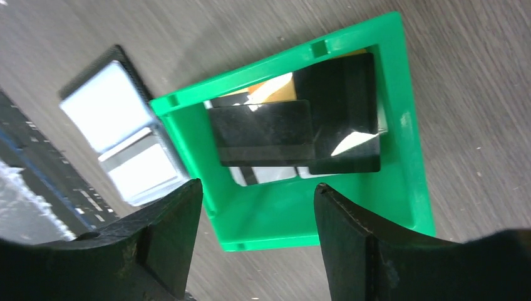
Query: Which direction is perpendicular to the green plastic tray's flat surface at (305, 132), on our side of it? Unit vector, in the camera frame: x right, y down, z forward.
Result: [-0.31, 0.42, -0.85]
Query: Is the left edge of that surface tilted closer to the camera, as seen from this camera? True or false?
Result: false
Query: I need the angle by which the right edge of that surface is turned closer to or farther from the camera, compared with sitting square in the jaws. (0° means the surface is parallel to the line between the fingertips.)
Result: 19° closer
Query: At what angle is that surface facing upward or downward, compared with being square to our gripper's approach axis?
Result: 23° up
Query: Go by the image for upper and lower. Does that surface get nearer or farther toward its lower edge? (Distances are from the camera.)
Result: farther
